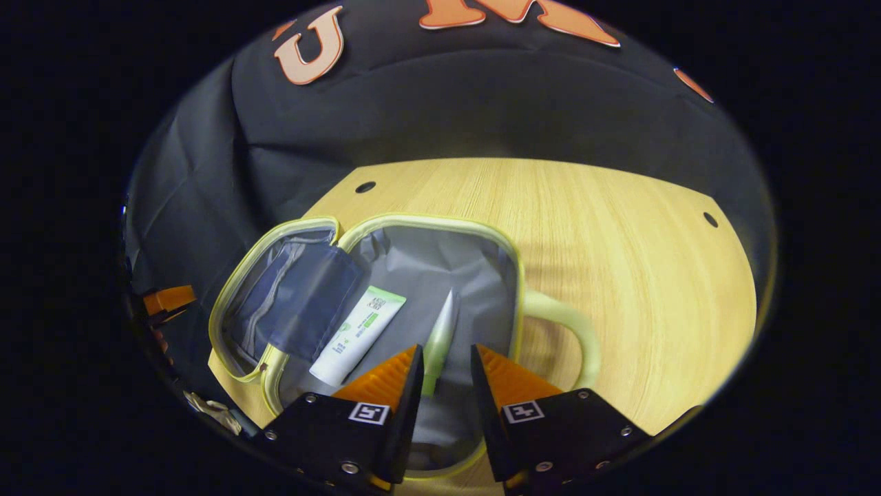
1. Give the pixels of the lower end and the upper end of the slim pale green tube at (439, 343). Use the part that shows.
(425, 397) and (453, 287)
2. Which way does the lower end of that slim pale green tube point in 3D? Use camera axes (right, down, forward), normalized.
(-0.21, 0.76, -0.61)
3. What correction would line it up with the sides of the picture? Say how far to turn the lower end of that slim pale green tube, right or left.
Turn it 15° right.
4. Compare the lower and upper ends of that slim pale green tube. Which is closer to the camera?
Lower.
